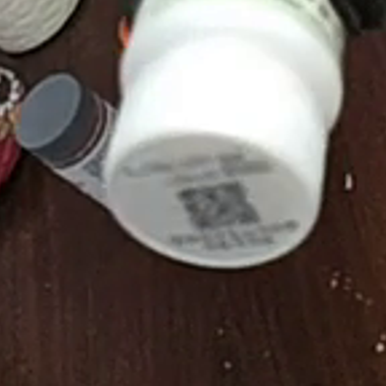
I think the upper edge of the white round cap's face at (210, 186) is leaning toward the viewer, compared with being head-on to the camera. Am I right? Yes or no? Yes
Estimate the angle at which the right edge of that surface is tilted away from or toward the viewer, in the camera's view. 10 degrees toward the viewer
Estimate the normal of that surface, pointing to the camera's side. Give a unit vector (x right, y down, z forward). x=-0.14, y=0.74, z=-0.66
